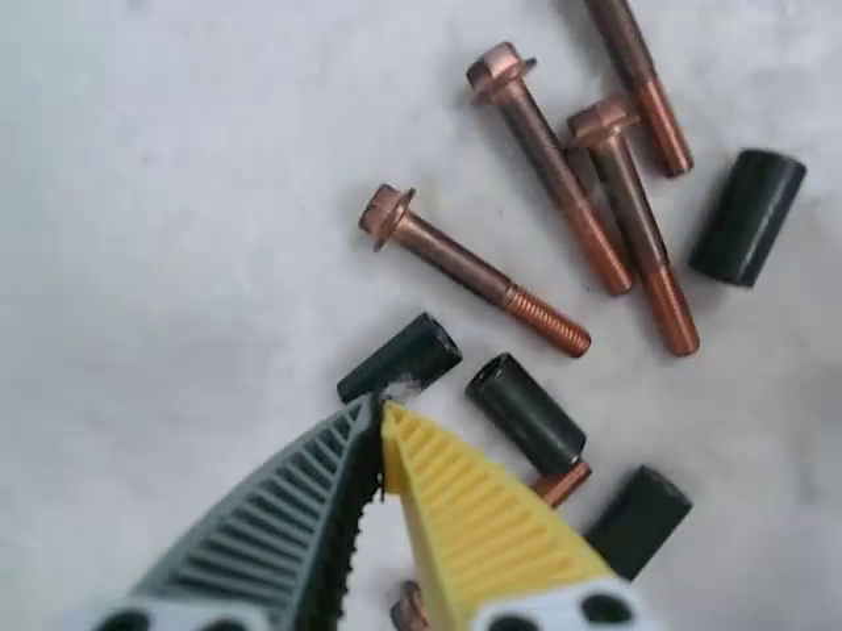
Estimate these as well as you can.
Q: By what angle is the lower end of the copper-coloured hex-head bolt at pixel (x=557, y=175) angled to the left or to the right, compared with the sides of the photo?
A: 30° right
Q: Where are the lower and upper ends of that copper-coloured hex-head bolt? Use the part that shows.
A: (x=626, y=292) and (x=485, y=52)
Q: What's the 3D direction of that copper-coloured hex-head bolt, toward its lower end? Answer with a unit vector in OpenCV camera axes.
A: x=0.54, y=0.83, z=0.13
